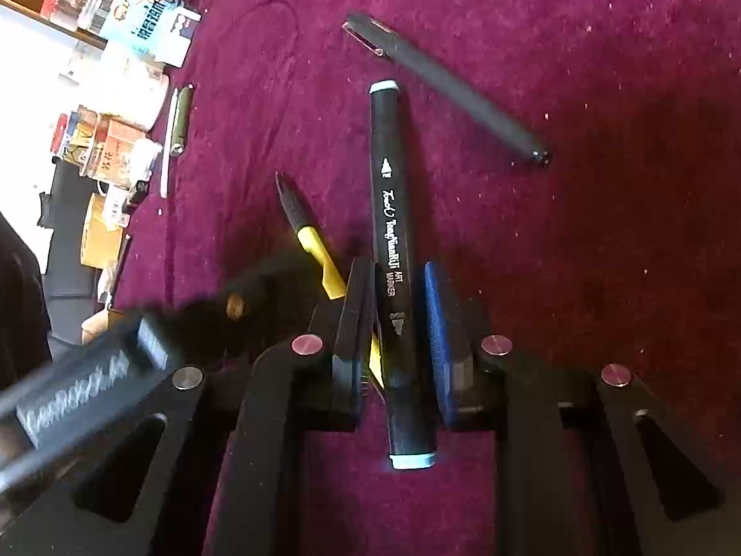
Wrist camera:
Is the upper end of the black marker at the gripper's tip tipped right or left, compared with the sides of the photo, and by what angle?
4 degrees left
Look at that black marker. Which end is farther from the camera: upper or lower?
the upper end
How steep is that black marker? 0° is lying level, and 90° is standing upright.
4 degrees
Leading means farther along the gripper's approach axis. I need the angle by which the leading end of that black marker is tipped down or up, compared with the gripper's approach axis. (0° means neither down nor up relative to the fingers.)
45 degrees up
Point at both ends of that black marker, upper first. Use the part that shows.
[382, 80] and [411, 469]
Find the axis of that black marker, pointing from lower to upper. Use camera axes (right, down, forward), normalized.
(-0.05, -0.97, 0.24)
